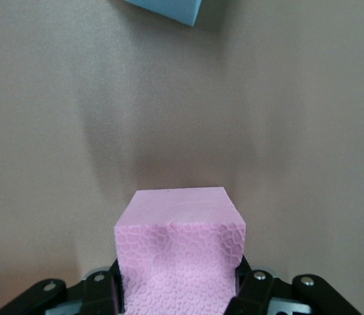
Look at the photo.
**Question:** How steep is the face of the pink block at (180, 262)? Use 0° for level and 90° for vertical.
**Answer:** 1 degree

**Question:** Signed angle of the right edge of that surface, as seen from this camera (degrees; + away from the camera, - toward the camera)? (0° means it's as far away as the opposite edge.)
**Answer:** 0

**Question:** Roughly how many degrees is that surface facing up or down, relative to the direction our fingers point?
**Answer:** 3 degrees down

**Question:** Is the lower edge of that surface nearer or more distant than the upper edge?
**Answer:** more distant

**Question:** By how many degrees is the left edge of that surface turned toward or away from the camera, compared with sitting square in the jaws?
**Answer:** 4 degrees toward the camera

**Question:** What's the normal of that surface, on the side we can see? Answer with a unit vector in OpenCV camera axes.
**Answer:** x=0.00, y=0.16, z=-0.99

